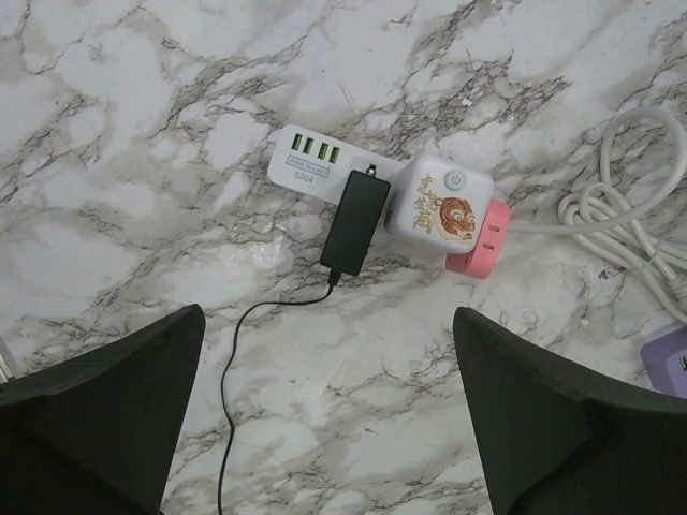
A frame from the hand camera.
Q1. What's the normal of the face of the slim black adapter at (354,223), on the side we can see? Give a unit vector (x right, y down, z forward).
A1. [-0.04, 0.09, -1.00]

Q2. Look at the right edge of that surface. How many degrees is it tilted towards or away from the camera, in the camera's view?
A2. 1° towards

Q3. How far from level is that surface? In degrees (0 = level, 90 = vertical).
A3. 3°

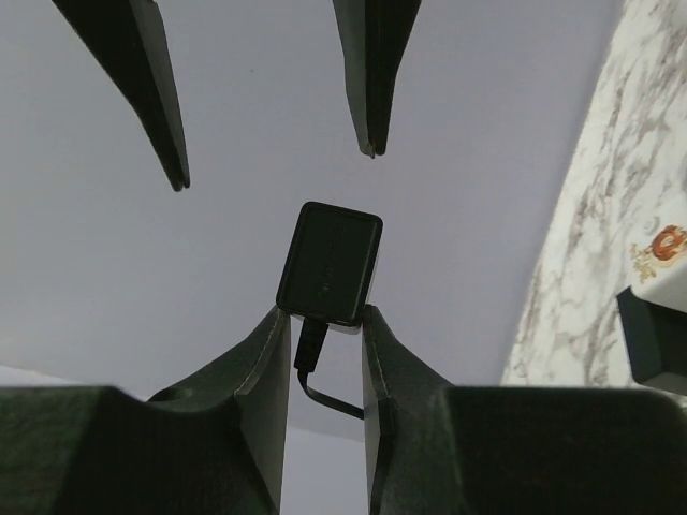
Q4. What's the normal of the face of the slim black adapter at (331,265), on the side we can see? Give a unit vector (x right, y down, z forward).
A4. [0.00, -0.29, -0.96]

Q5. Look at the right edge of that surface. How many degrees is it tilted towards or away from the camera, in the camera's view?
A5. 2° towards

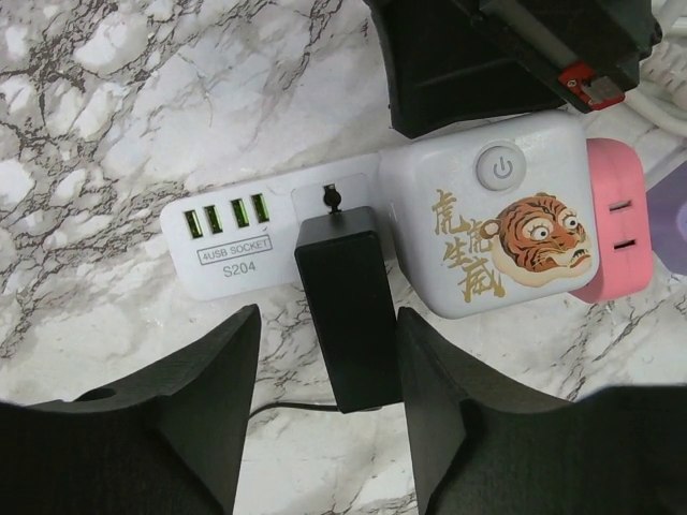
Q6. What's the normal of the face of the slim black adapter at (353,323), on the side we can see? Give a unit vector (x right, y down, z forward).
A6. [-0.05, 0.27, -0.96]

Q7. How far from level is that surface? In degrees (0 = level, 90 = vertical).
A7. 5°

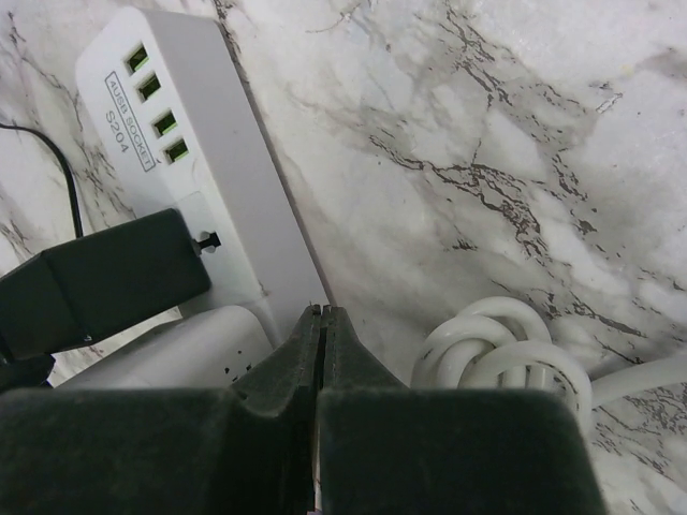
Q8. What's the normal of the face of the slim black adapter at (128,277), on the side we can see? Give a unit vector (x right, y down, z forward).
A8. [0.74, -0.22, -0.64]

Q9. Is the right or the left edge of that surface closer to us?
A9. Left

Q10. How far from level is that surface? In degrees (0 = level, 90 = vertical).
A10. 81°

